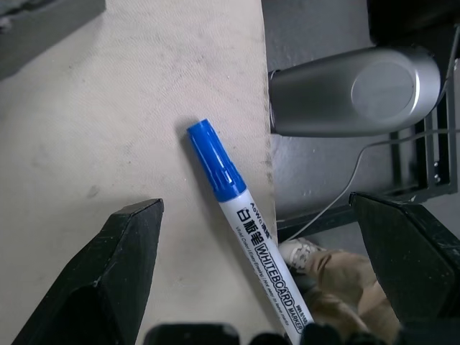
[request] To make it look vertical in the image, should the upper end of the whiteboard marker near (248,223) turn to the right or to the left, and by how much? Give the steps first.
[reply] Ends: upper (196,123); lower (308,339)
Result: turn it 27° to the right
